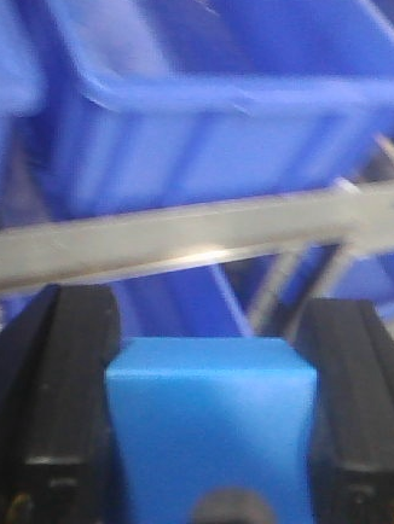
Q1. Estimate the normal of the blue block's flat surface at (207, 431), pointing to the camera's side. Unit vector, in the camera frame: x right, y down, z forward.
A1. x=0.02, y=0.19, z=-0.98

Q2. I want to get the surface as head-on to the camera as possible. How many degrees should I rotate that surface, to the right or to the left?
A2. turn it left by 2°

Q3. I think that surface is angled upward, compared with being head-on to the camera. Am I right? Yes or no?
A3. no

